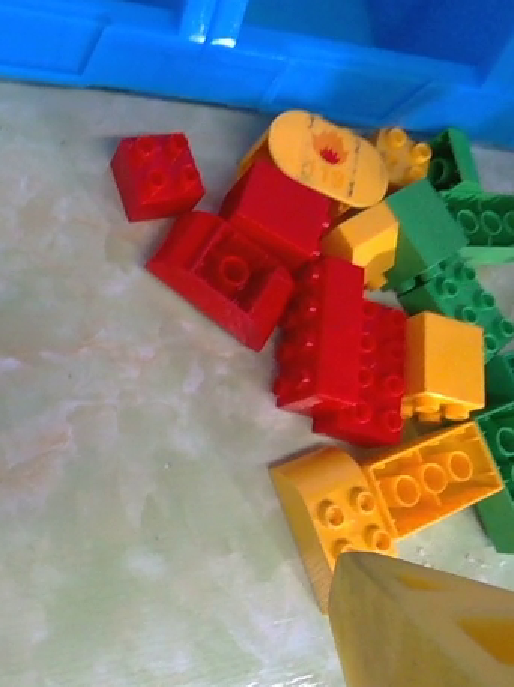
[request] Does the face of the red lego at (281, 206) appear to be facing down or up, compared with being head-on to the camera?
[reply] up
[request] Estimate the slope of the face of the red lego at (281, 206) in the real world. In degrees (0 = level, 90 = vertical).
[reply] 2°
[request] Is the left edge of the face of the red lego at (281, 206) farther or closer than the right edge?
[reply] closer
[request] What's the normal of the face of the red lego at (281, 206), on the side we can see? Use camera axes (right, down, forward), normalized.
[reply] x=0.51, y=-0.27, z=-0.82
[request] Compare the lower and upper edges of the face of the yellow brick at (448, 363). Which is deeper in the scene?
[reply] upper
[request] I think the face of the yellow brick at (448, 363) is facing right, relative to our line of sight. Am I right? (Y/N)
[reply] Y
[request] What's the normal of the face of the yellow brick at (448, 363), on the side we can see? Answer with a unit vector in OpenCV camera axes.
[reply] x=0.48, y=-0.29, z=-0.83
